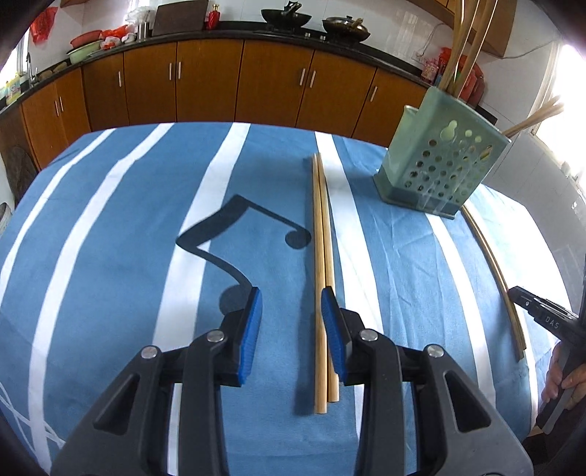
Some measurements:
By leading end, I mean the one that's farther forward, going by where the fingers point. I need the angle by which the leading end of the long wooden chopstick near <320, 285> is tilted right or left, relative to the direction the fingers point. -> right by 3°
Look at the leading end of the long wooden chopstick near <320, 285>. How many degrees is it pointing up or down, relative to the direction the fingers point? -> up by 36°
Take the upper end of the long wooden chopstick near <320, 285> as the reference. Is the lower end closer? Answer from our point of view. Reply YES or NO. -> YES
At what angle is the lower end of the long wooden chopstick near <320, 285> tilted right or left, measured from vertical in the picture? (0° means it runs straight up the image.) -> right by 1°
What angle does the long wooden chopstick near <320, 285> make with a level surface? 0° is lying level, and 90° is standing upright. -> 0°
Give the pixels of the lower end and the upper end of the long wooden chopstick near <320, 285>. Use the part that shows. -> <319, 413> and <314, 154>
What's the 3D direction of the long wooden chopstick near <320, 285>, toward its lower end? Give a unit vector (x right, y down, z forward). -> x=-0.04, y=0.77, z=-0.63
